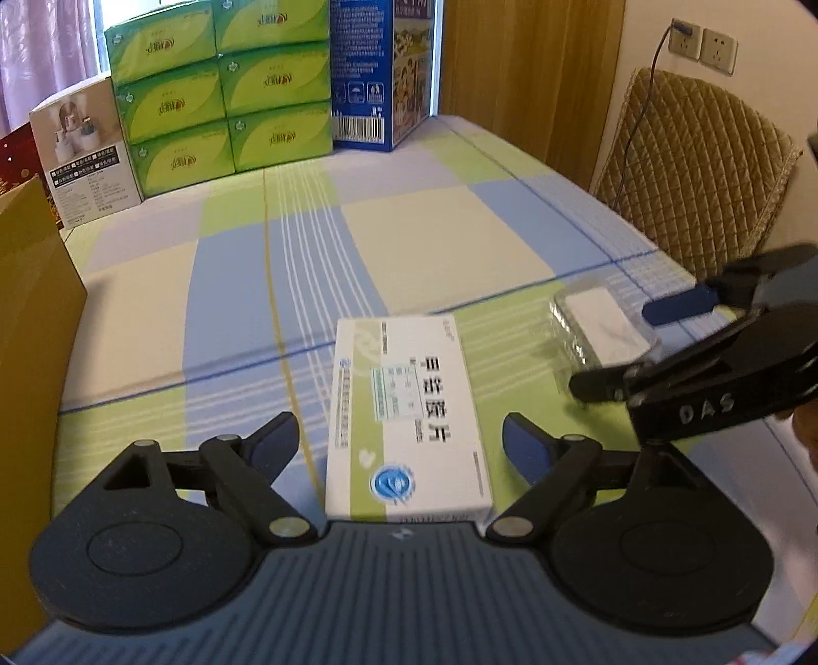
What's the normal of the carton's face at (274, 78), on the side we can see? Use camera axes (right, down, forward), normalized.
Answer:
x=0.37, y=0.72, z=-0.59
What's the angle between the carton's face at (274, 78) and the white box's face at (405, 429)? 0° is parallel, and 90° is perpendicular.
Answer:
86°.
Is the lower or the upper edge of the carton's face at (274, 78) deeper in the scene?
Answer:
The lower edge.
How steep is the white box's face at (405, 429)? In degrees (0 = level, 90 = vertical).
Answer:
2°.
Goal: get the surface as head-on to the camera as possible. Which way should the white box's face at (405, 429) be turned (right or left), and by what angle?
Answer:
Turn it 1° left.
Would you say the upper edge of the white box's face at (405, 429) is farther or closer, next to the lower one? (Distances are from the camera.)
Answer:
Farther.
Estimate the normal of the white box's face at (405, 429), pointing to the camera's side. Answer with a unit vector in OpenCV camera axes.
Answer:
x=0.02, y=-0.70, z=-0.71
